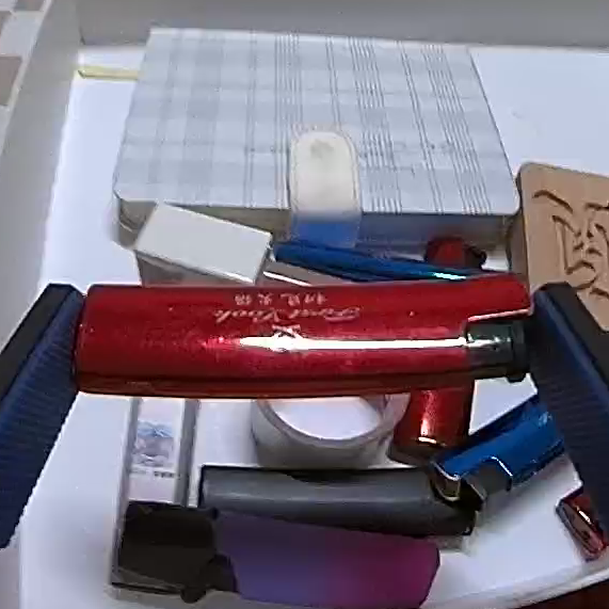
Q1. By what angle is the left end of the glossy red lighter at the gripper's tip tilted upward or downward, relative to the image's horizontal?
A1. Down by 2°.

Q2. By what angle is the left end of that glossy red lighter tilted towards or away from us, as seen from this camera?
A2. Towards by 5°.

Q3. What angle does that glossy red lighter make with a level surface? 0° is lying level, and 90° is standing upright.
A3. 4°.

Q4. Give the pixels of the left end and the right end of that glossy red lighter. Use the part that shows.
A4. (75, 343) and (532, 325)

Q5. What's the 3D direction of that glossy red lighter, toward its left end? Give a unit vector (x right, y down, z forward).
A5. x=-1.00, y=0.04, z=-0.08

